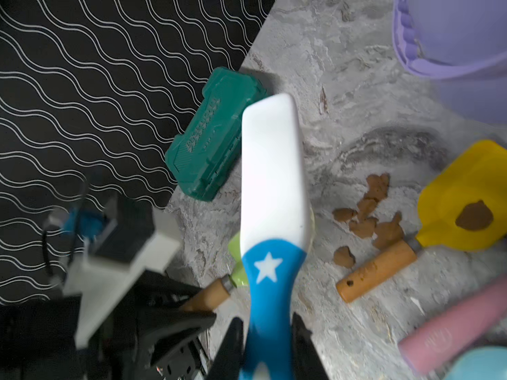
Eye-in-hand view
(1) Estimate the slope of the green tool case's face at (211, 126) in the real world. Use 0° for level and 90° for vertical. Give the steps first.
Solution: Normal (right, down, forward): x=-0.65, y=-0.34, z=-0.68
Up: x=-0.64, y=-0.35, z=-0.68
Result: 0 degrees
